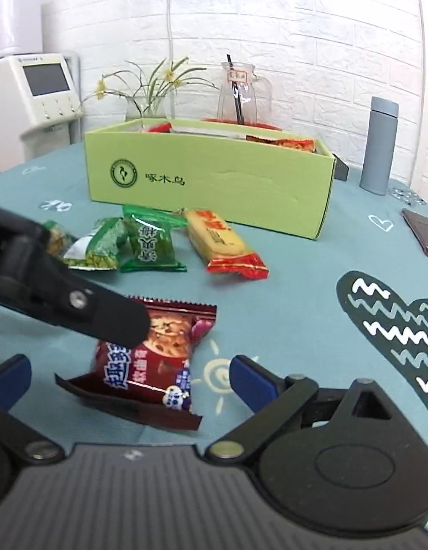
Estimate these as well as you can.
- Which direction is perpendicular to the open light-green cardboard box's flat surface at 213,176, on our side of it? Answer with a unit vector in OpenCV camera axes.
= x=-0.25, y=0.52, z=-0.81
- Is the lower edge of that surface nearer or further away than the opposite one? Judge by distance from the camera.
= Further away
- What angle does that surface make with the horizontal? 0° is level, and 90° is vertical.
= 90 degrees
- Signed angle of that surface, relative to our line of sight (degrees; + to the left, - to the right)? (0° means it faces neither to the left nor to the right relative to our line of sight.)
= 14
